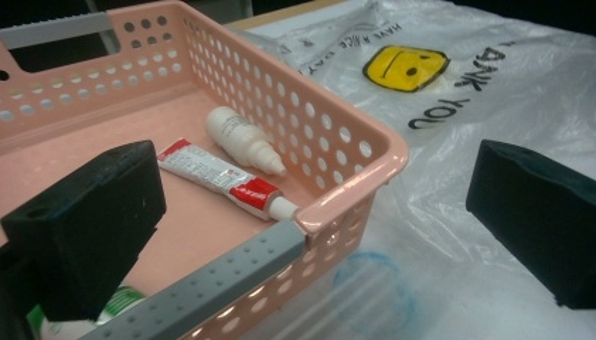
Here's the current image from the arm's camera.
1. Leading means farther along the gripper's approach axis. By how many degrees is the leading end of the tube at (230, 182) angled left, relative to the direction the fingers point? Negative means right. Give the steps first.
Ends: left (163, 146); right (293, 215)
Axis, right to left (right, down, forward): x=-0.80, y=-0.35, z=0.48
Fingers: x=0.01, y=-0.30, z=0.95
Result: 55
